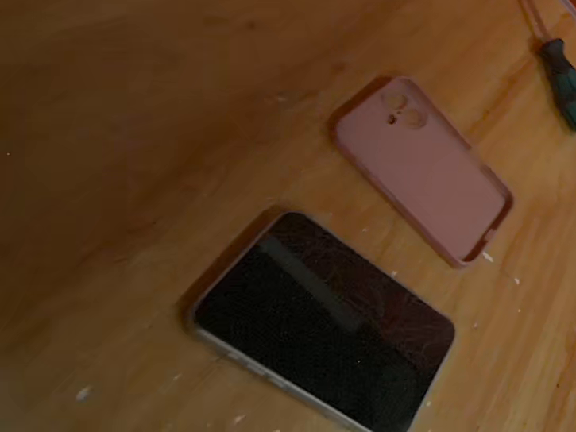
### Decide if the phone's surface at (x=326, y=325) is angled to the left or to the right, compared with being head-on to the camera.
To the right

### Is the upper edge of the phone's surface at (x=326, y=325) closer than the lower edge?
No

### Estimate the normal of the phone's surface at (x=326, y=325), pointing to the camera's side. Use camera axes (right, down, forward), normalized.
[0.39, -0.29, -0.87]

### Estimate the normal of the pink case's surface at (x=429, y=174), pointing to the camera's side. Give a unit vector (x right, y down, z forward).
[0.40, -0.30, -0.87]

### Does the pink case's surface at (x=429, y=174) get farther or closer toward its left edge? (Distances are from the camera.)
Closer

